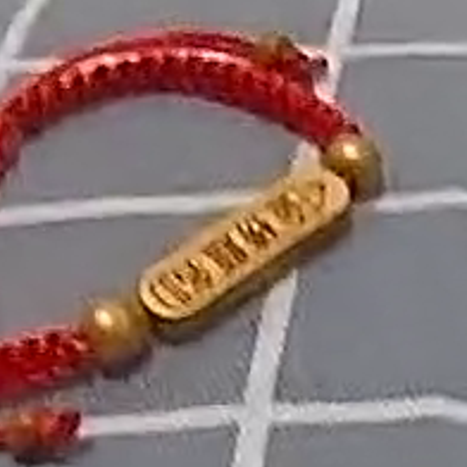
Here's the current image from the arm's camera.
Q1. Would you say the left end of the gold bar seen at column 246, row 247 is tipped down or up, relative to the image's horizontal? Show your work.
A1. Ends: left column 147, row 315; right column 346, row 182
Result: down

